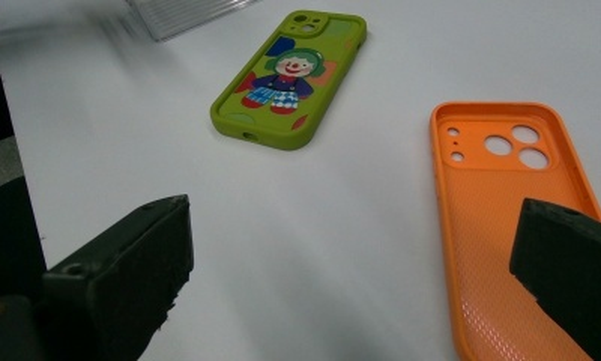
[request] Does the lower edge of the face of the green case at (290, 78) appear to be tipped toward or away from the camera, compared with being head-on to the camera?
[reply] Toward
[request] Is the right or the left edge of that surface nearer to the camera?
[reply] Right
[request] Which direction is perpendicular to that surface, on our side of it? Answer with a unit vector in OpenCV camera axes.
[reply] [-0.13, -0.59, -0.80]
